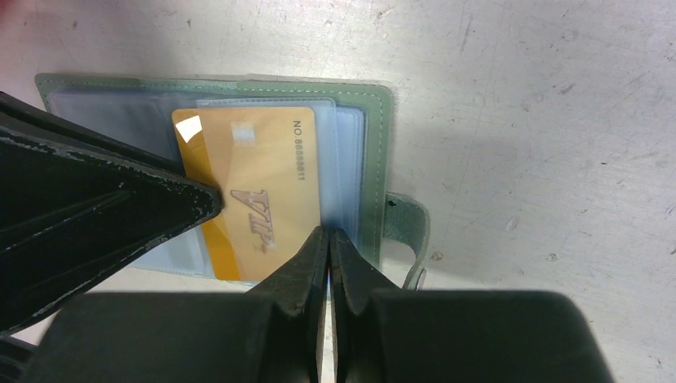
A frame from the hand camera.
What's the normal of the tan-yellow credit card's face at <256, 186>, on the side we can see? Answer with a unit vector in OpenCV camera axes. [-0.13, 0.49, -0.86]
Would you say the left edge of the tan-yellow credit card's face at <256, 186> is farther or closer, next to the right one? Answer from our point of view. Farther
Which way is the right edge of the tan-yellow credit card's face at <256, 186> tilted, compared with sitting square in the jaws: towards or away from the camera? Towards
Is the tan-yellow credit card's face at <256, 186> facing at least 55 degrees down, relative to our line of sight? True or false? False
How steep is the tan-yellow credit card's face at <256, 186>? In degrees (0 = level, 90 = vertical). 7 degrees
